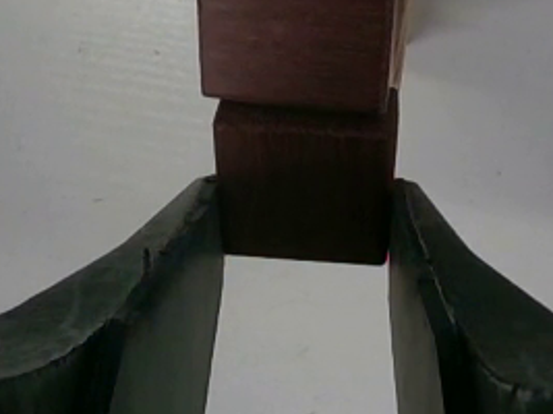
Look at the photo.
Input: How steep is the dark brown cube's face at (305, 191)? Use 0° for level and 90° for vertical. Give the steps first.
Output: Normal (right, down, forward): (-0.15, 0.64, -0.76)
Up: (-0.21, 0.59, -0.78)
Result: 4 degrees
